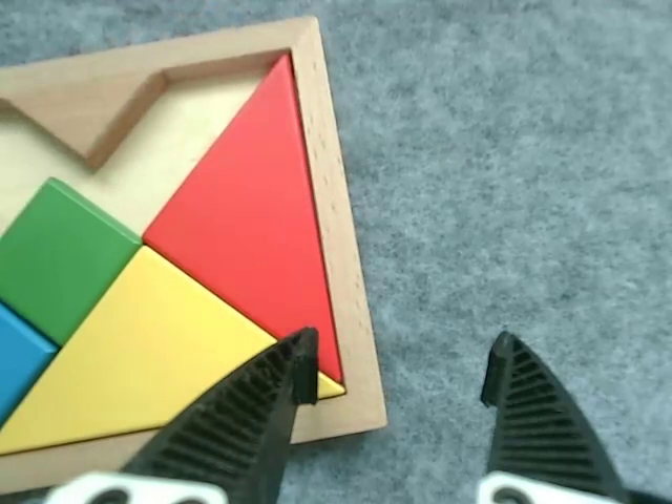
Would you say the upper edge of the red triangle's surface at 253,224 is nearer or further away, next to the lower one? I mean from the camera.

Further away

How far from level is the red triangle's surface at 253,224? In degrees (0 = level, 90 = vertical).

1 deg

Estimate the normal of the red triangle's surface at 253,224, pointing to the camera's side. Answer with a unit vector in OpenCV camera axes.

x=-0.02, y=-0.15, z=-0.99

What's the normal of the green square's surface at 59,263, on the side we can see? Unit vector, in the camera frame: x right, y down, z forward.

x=-0.04, y=-0.15, z=-0.99

